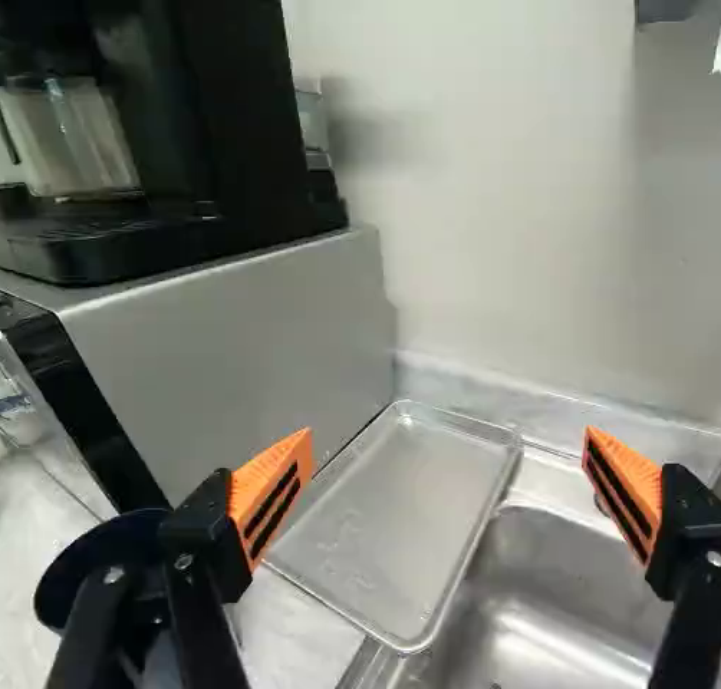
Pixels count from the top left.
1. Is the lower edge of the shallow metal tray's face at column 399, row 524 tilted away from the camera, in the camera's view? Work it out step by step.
Normal (right, down, forward): [-0.13, -0.89, -0.43]
Result: No
